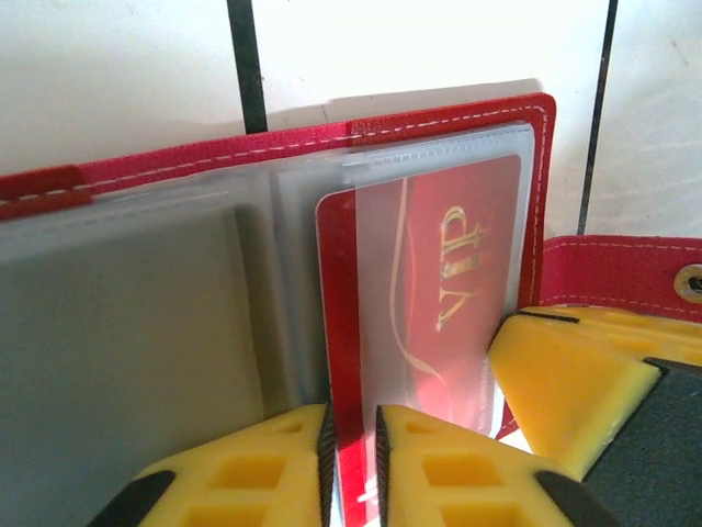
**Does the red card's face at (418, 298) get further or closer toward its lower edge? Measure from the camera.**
Further.

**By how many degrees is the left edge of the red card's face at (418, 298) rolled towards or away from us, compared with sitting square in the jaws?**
34 degrees towards.

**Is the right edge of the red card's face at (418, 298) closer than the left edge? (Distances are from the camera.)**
Nope.

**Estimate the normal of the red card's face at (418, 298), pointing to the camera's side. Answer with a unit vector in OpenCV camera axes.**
x=0.56, y=0.29, z=-0.77

